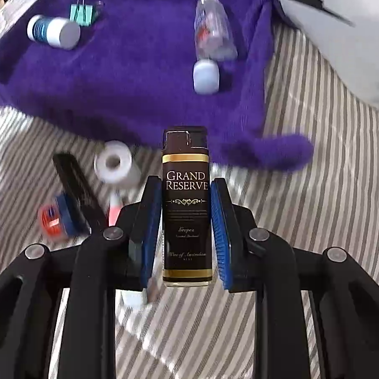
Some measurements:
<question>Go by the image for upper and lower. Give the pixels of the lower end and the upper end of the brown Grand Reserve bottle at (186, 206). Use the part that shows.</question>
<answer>(184, 286) and (187, 126)</answer>
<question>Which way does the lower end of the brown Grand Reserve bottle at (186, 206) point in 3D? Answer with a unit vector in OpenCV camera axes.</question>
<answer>[-0.02, 0.99, -0.14]</answer>
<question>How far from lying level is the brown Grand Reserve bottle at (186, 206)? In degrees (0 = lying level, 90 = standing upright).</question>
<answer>7°</answer>
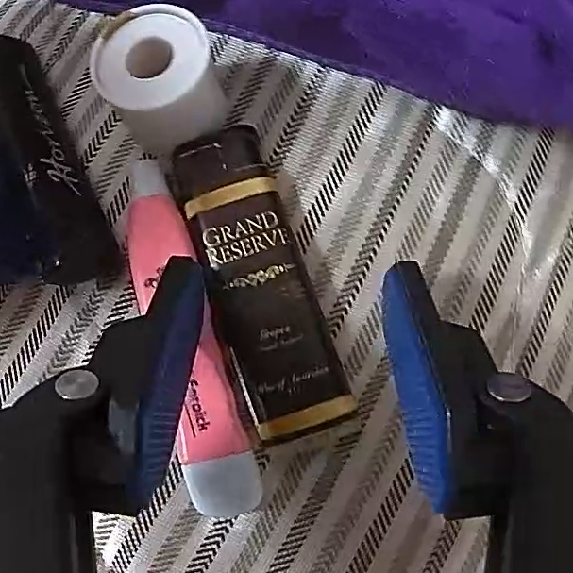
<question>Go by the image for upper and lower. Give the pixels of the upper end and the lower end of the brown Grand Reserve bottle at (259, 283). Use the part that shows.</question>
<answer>(216, 130) and (306, 434)</answer>
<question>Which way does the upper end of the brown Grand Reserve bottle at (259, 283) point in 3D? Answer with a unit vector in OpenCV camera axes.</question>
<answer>[-0.29, -0.94, 0.20]</answer>
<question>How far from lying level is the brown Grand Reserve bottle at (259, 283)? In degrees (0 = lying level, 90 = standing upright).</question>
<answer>0°</answer>
